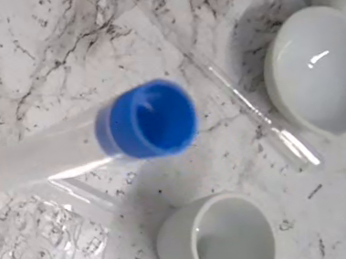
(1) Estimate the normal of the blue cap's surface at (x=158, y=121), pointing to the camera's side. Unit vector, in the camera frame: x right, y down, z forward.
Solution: (0.25, -0.22, -0.94)
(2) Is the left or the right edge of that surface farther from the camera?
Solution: Right
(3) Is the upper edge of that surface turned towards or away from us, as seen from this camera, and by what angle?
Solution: Away by 13°
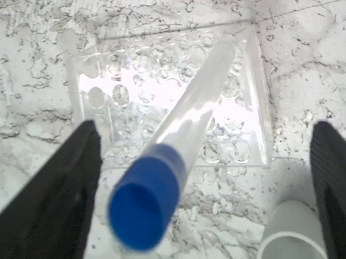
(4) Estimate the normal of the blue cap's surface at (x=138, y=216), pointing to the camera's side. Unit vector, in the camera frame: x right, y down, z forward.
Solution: (-0.32, 0.40, -0.86)
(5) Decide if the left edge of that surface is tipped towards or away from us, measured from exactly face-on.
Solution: Away
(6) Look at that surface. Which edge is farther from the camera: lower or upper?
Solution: Lower
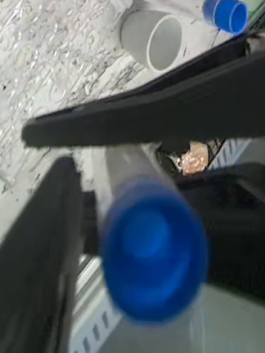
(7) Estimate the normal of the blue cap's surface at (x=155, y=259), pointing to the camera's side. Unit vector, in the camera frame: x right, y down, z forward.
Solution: (0.14, 0.13, -0.98)
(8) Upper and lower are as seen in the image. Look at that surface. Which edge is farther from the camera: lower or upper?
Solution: Lower
